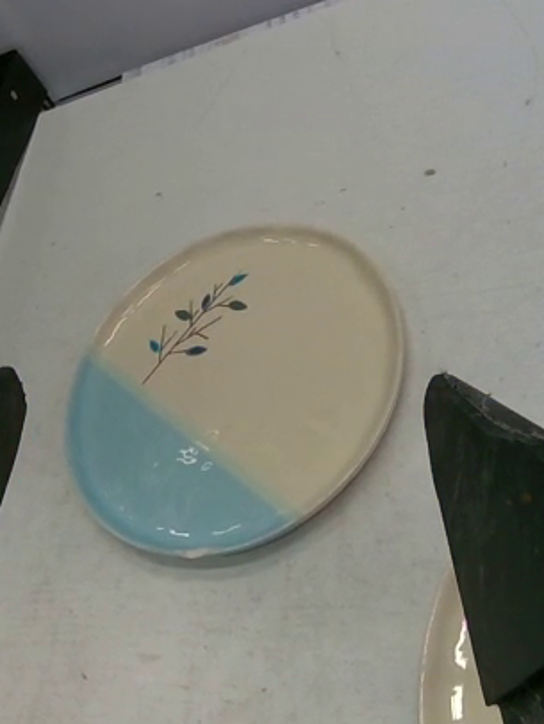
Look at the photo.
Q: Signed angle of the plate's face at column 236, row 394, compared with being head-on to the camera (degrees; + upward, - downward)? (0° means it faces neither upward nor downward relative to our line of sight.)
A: 30
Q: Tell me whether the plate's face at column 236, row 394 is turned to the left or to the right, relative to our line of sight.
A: left
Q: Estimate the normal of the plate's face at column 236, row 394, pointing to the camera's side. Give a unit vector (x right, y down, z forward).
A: (-0.39, -0.49, -0.78)
